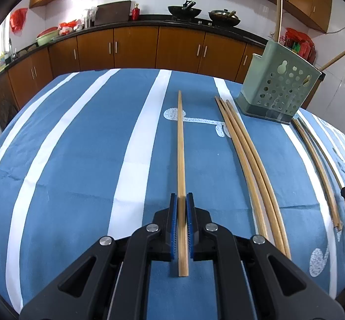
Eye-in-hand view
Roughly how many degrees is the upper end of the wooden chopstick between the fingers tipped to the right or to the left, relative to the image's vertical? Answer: left by 1°
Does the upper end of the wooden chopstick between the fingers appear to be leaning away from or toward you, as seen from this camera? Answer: away
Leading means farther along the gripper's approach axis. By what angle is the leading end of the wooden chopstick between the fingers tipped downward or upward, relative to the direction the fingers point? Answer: up by 35°
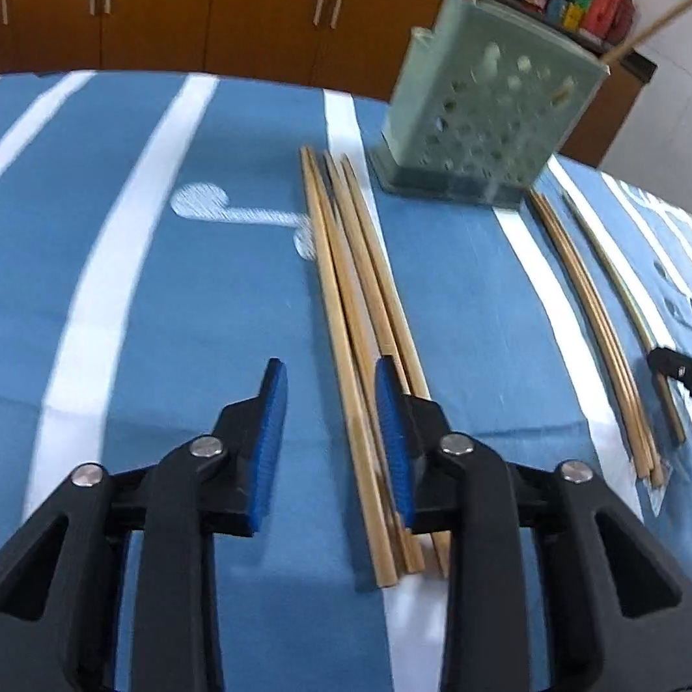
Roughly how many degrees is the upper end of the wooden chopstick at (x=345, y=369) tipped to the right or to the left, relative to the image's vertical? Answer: left by 11°
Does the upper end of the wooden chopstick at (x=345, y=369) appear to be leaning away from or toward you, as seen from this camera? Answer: away
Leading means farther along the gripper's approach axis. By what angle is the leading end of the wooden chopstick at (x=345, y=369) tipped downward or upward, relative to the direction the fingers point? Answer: up by 33°
